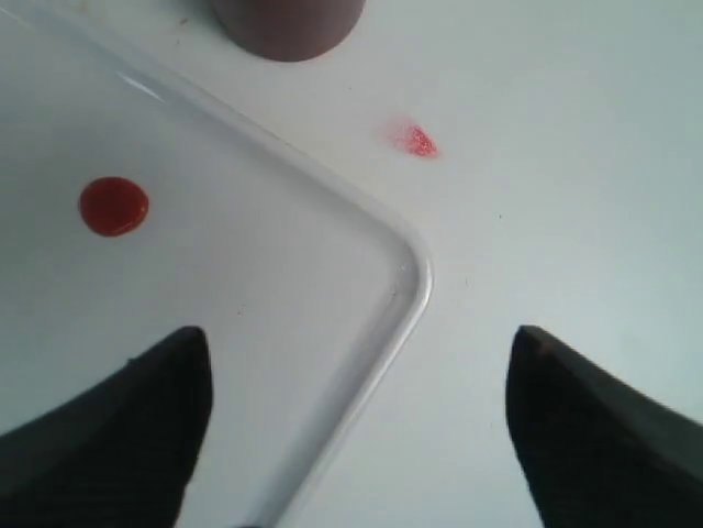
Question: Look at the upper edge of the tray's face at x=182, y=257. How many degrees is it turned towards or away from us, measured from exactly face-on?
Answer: 2 degrees towards us

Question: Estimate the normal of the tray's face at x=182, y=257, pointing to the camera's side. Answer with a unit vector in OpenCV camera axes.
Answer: x=0.03, y=0.04, z=-1.00

